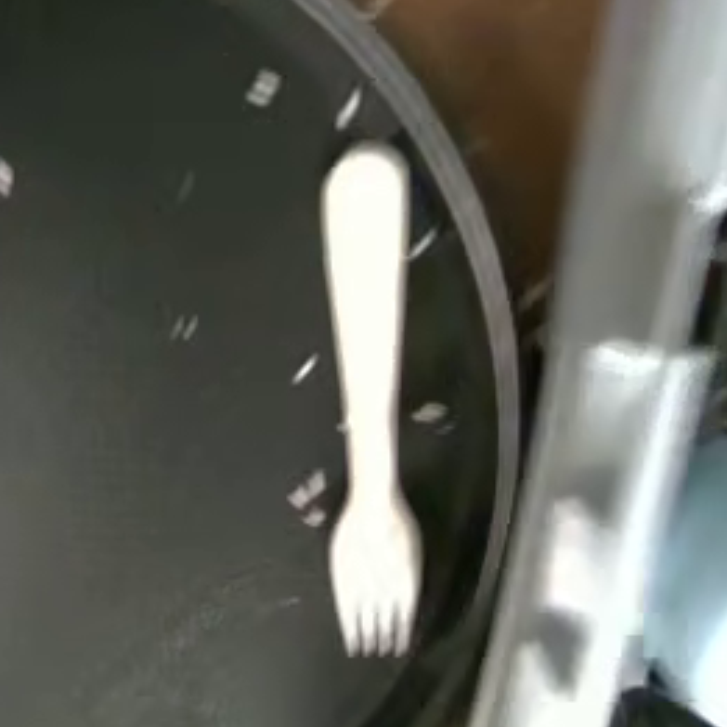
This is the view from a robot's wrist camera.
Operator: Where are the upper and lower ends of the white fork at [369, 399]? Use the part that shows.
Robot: [358, 146] and [380, 653]
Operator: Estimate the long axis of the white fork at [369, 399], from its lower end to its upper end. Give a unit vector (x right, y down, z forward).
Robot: (-0.05, -0.99, -0.12)
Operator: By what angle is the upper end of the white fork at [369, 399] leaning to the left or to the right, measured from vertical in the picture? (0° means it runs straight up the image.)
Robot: to the left by 2°
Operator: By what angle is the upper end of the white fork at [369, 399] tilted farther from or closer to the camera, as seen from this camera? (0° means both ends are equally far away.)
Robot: closer to the camera by 10°
